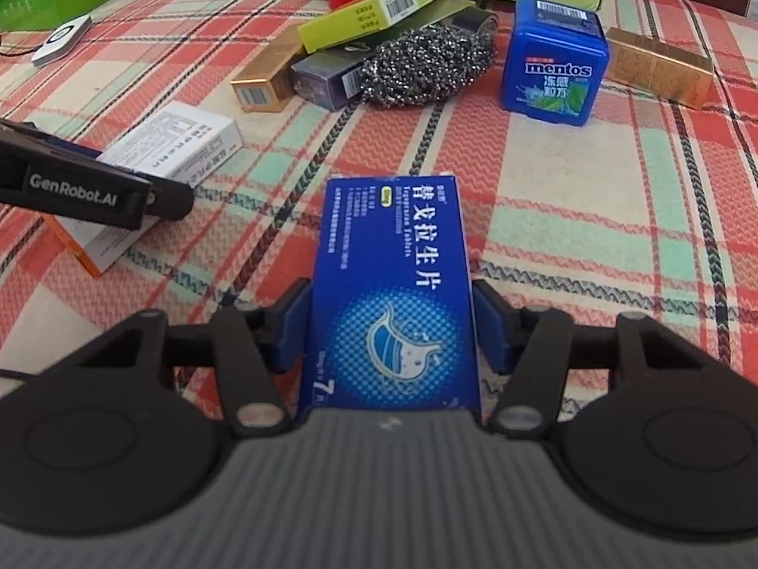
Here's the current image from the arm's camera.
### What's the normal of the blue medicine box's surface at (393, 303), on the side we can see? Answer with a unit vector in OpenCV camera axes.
x=-0.07, y=-0.54, z=-0.84

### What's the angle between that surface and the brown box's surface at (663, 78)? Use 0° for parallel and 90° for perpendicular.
88°.

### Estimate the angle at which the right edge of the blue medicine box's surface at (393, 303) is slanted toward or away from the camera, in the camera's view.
3° toward the camera.

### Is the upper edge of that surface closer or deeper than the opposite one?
Deeper.

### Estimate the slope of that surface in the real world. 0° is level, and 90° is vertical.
1°.

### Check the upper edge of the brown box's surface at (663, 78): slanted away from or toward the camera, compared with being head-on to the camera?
Toward the camera.

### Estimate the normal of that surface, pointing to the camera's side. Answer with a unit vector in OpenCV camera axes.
x=-0.57, y=0.69, z=-0.44

